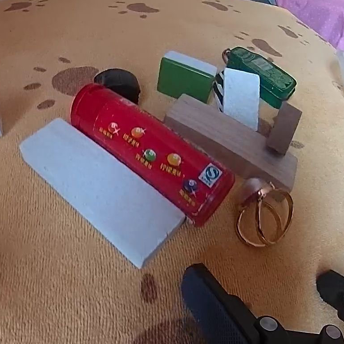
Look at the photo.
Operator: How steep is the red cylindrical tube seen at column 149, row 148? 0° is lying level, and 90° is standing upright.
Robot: 0 degrees
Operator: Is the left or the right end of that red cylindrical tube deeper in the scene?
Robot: left
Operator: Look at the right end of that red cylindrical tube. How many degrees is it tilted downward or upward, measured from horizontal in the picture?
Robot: 37 degrees down
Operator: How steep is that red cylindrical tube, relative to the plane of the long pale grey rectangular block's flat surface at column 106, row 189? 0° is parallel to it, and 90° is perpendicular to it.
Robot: 1 degree
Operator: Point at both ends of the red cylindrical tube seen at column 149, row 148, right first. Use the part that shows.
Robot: column 219, row 205 and column 75, row 96
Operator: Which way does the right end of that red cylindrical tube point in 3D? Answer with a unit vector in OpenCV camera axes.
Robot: (0.76, 0.59, -0.27)
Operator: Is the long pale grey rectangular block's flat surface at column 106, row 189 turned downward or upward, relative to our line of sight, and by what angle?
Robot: 30 degrees up
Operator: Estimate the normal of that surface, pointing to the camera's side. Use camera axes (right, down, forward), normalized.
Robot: (0.18, -0.55, -0.82)
